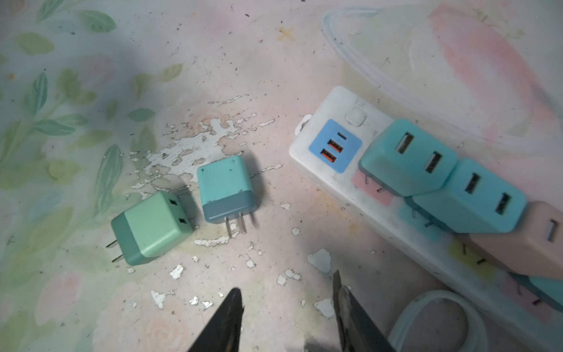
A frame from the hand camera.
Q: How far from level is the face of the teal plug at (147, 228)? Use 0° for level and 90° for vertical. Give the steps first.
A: Normal (right, down, forward): x=-0.02, y=-0.27, z=-0.96
Up: x=-0.03, y=-0.27, z=-0.96
Result: 1 degree
